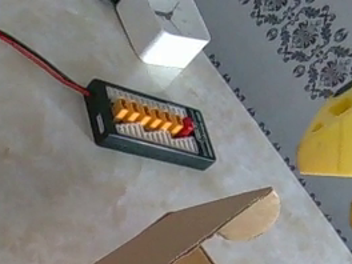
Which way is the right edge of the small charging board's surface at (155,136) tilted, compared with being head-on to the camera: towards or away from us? Away from us.
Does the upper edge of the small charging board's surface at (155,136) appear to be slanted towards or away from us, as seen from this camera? Away from us.
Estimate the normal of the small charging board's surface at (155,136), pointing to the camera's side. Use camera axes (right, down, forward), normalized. (0.63, -0.56, -0.54)
